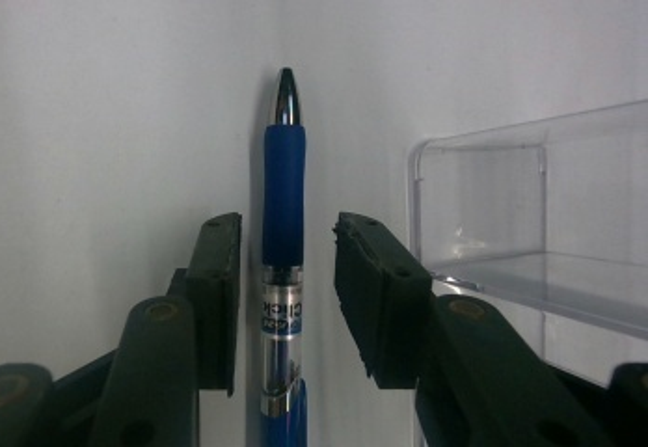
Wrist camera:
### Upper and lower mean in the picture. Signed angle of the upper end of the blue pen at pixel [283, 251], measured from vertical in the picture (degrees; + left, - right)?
-1

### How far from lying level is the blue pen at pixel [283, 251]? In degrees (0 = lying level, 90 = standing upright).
0 deg

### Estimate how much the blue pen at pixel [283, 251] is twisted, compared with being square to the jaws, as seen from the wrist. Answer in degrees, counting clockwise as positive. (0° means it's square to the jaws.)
0

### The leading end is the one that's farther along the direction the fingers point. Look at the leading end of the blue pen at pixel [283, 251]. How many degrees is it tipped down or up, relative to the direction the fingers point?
75 deg up

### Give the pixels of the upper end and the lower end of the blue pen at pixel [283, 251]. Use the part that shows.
[285, 68] and [280, 446]

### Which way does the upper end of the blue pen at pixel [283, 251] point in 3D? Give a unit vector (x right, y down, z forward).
x=0.02, y=-1.00, z=-0.05

